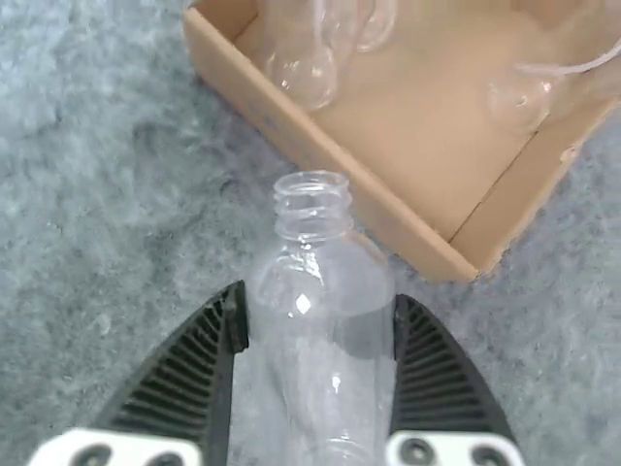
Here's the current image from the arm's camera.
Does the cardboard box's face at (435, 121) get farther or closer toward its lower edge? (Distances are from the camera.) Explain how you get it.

Normal (right, down, forward): (0.10, -0.12, -0.99)
Result: closer

